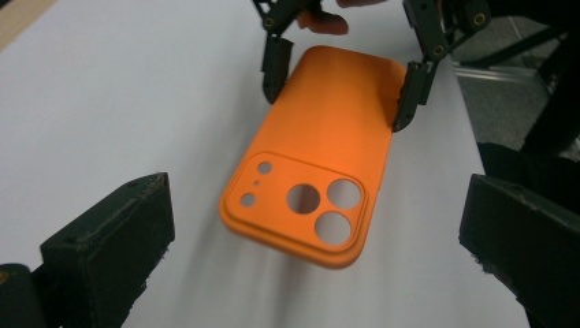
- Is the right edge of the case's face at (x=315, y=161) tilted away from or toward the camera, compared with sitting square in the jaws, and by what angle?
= 0°.
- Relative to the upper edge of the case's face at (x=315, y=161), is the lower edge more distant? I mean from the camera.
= No.
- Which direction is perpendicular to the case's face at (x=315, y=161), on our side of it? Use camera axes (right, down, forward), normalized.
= [0.00, -0.56, -0.83]
